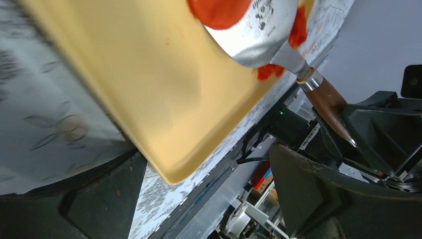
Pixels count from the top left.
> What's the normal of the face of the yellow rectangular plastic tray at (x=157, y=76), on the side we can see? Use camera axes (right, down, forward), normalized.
x=0.75, y=0.54, z=-0.39
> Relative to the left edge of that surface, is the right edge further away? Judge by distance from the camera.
Yep.
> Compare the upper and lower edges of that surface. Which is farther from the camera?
Lower.
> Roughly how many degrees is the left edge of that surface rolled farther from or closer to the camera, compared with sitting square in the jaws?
49 deg closer.
